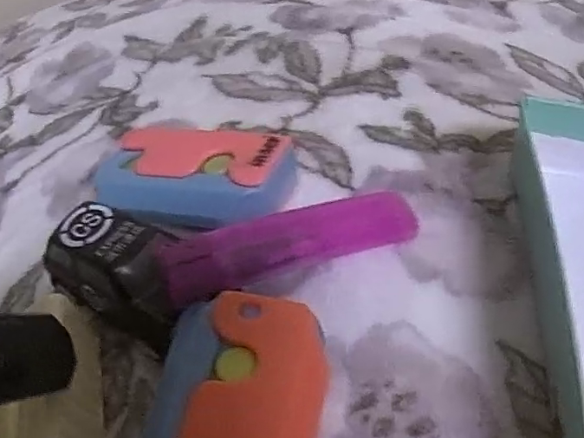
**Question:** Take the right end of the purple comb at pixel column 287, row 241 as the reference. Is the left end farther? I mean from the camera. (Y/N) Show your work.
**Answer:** Ends: left column 163, row 282; right column 414, row 209
Axis, right to left (right, down, forward): (-0.87, 0.24, -0.43)
Result: N

